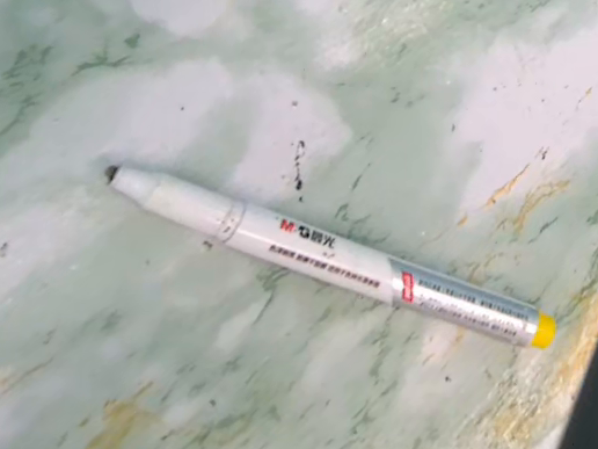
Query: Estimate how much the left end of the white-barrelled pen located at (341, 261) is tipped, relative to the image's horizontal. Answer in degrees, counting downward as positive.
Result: -20
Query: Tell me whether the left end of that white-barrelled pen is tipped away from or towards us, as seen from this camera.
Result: towards
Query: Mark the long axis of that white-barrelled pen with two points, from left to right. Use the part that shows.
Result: (102, 176) and (553, 336)
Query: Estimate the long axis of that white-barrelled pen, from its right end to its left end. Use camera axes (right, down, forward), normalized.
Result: x=-0.88, y=-0.38, z=-0.27
